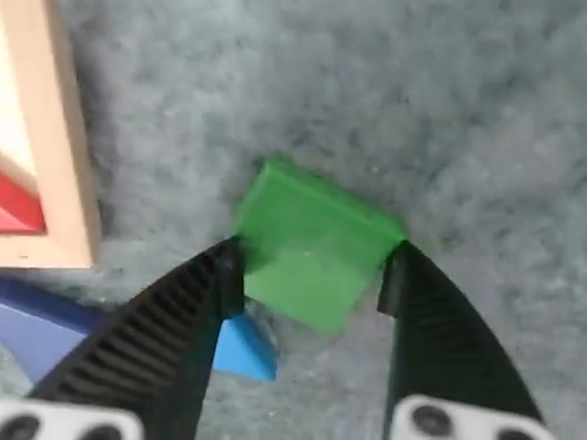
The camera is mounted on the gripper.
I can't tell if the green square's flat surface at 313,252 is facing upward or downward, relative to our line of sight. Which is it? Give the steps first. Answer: Normal (right, down, forward): [-0.03, 0.52, -0.86]
Result: downward
